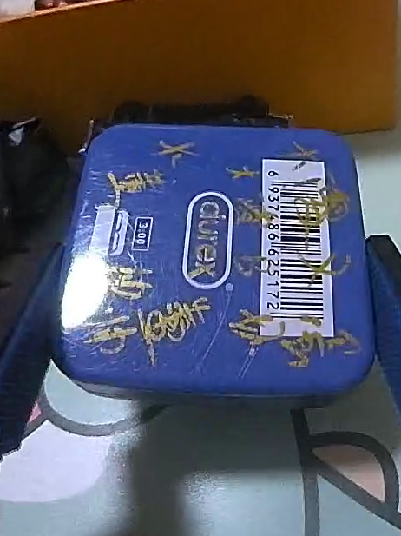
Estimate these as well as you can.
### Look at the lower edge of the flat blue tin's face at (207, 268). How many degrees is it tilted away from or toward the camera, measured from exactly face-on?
24 degrees toward

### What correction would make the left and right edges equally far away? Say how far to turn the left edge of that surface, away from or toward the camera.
turn it 4 degrees toward the camera

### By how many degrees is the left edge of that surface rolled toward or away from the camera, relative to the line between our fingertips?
4 degrees away

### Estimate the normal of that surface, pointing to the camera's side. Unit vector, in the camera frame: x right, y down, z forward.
x=-0.08, y=-0.40, z=-0.91

